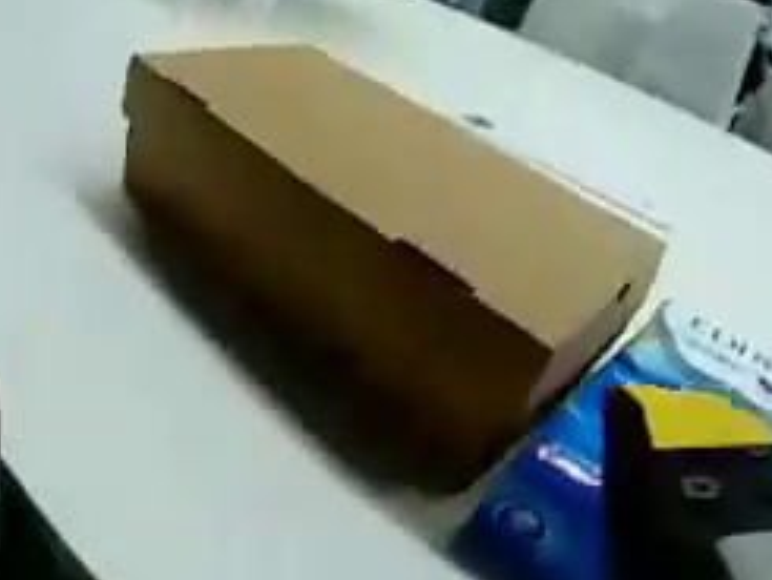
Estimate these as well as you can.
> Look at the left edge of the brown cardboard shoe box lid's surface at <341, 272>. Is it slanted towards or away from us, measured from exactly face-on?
Away from us
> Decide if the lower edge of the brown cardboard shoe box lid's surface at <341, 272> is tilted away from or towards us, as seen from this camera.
Away from us
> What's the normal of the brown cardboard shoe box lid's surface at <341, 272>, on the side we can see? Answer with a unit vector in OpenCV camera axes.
x=-0.60, y=0.32, z=-0.73
